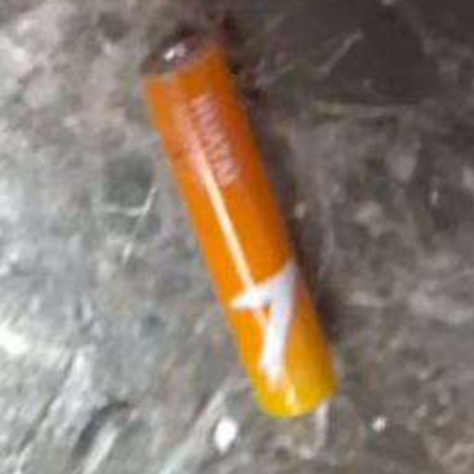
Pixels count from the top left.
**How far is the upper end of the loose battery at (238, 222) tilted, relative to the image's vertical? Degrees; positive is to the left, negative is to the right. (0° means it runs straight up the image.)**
18

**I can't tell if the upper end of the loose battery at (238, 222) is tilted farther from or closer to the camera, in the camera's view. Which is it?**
closer to the camera

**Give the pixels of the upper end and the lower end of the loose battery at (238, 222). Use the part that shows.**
(178, 40) and (303, 418)

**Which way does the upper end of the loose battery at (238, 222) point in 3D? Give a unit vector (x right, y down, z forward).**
[-0.32, -0.88, -0.35]

